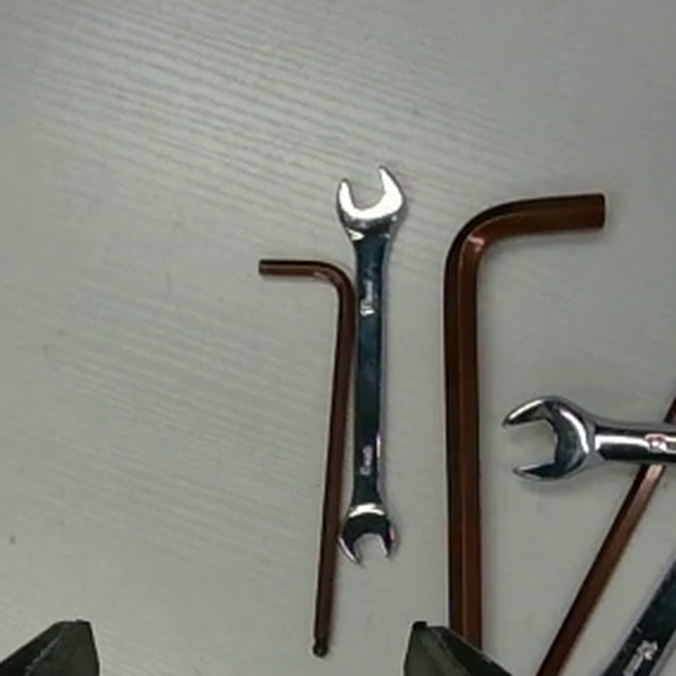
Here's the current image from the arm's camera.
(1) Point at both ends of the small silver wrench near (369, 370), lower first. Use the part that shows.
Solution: (366, 561) and (371, 169)
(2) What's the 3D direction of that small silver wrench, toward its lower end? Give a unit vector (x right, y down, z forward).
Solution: (0.00, 0.99, -0.11)
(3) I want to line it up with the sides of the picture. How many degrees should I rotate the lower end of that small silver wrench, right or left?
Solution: Turn it right by 1°
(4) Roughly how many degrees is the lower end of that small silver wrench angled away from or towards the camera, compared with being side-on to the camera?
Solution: Towards the camera by 5°
